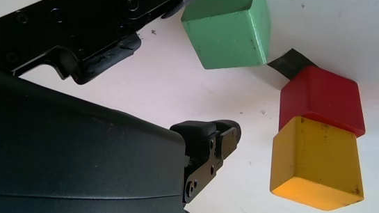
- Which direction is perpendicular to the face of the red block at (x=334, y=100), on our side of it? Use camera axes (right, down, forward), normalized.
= [0.25, -0.46, -0.85]
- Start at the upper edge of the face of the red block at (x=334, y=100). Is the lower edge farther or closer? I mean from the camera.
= Closer
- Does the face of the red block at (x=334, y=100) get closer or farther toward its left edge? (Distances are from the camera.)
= Closer
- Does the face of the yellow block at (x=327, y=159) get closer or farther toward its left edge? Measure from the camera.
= Closer
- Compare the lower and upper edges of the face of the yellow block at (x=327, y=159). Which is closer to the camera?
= Lower
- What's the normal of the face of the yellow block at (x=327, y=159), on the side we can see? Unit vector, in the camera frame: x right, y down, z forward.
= [0.16, -0.45, -0.88]
